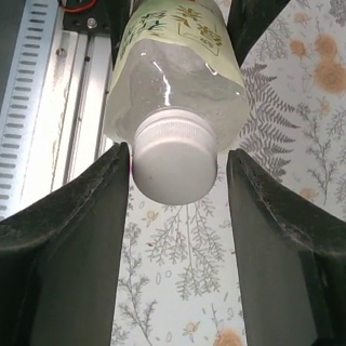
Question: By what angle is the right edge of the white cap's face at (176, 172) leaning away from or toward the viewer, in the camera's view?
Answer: 0 degrees

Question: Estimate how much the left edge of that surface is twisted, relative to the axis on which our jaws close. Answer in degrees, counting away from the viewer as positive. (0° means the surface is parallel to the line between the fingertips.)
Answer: -1

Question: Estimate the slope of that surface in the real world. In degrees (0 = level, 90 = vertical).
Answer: 46 degrees

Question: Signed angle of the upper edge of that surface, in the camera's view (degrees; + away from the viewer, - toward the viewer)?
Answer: -36

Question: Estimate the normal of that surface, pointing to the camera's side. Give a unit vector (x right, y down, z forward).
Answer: (-0.01, 0.59, -0.81)

